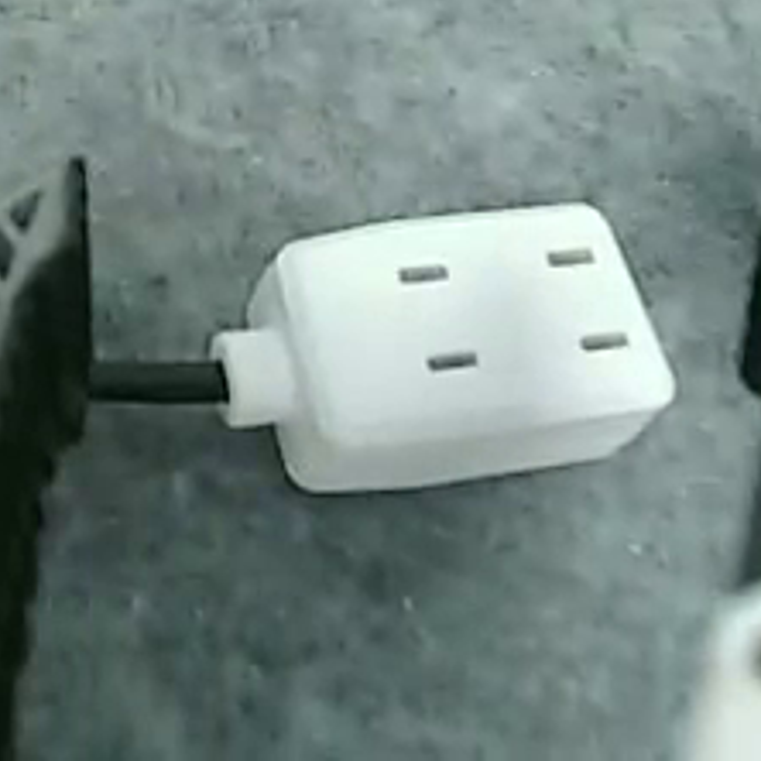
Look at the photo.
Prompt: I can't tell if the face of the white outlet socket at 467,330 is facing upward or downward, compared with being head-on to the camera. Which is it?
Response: Upward

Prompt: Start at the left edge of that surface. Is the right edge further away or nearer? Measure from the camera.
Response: Further away

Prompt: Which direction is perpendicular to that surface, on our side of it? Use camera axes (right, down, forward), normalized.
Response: (0.26, -0.36, -0.90)

